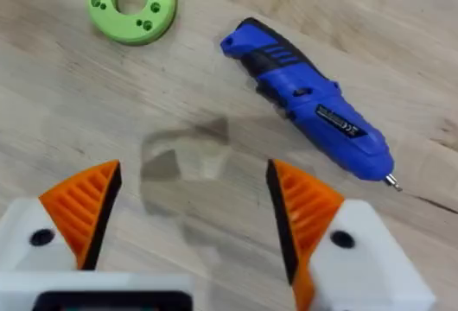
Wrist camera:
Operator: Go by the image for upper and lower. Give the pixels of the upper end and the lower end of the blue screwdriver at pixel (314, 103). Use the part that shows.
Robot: (237, 24) and (399, 192)
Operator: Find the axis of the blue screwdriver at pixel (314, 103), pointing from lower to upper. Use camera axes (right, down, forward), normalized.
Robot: [-0.66, -0.75, 0.05]
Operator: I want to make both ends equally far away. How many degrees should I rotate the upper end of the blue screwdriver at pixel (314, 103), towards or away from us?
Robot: 0 deg
